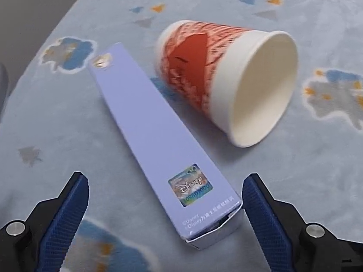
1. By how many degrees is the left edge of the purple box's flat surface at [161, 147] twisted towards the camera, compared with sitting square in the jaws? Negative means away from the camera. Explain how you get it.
Normal (right, down, forward): x=-0.23, y=-0.48, z=-0.85
Line between the fingertips: x=1.00, y=0.00, z=0.06
Result: -16
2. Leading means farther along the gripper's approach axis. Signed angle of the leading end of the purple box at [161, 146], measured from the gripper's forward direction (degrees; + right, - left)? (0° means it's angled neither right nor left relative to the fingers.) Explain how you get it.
Ends: upper [104, 51]; lower [220, 239]
Axis, lower to upper (right, down, forward): x=-0.49, y=-0.70, z=0.53
Fingers: x=-0.06, y=-0.35, z=0.93
Result: -31
